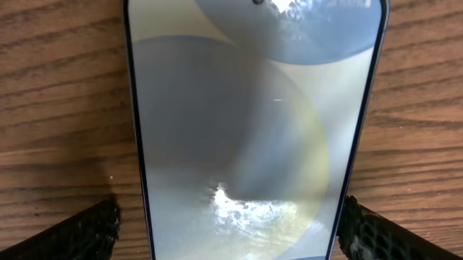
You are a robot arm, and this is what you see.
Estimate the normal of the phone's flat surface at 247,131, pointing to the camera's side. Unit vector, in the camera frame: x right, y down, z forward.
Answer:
x=0.07, y=0.35, z=-0.93
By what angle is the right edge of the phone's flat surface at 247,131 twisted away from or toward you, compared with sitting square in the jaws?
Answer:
Away by 4 degrees
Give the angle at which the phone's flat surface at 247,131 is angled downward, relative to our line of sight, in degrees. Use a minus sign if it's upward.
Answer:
21
